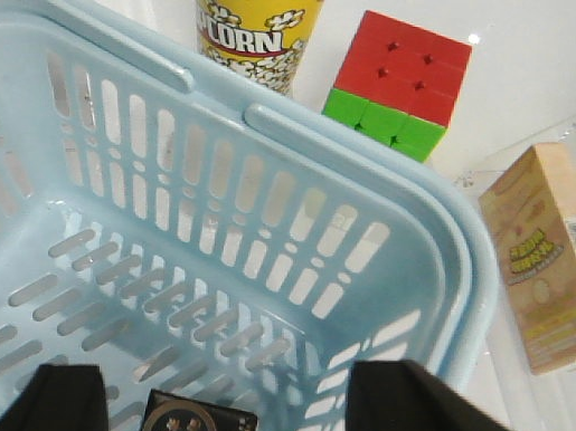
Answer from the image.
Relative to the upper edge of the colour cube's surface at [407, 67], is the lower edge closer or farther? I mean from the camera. closer
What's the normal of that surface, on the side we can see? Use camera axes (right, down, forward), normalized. x=0.18, y=-0.47, z=-0.87
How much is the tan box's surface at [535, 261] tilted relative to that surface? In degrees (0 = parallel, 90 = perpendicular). 88°
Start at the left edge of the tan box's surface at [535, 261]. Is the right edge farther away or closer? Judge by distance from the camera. closer
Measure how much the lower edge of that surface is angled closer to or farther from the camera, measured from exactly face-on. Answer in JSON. {"direction": "farther", "degrees": 4}
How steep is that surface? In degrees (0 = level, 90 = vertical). 89°
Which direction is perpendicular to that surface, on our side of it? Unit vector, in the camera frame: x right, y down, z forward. x=-0.97, y=0.03, z=-0.25
